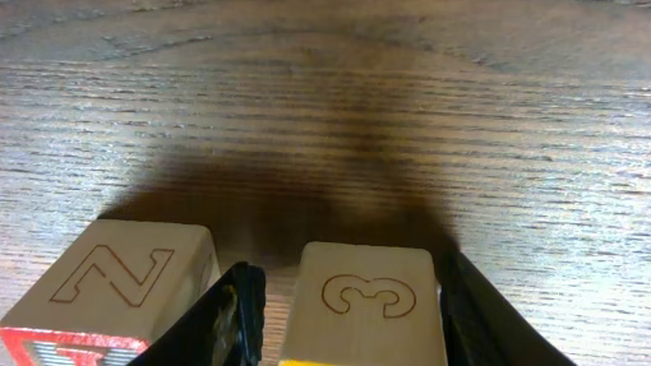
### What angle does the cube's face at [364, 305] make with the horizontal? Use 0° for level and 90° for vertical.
84°

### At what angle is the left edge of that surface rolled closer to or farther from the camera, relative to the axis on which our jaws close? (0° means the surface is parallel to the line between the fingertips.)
farther by 1°

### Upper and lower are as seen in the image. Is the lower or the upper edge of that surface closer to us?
lower

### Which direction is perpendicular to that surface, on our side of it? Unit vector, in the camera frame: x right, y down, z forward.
x=-0.02, y=-0.78, z=-0.63

